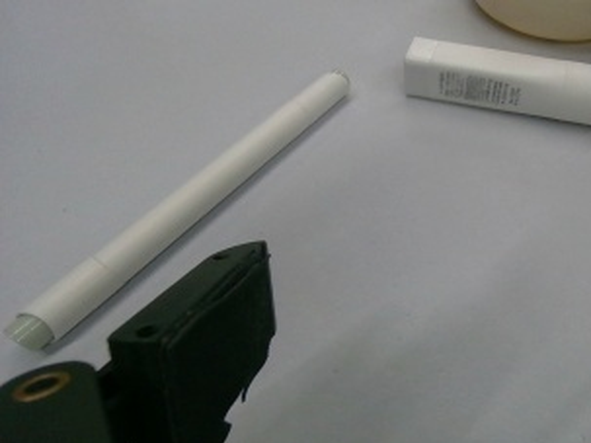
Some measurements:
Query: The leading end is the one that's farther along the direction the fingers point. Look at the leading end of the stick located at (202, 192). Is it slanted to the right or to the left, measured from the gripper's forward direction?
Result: To the right.
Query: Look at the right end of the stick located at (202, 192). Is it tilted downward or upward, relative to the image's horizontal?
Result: Upward.
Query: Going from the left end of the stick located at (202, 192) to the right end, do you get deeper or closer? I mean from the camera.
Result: Deeper.
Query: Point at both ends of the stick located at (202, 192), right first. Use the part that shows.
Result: (345, 75) and (18, 343)
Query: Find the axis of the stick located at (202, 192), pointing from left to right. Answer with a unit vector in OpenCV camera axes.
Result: (0.66, -0.68, 0.33)
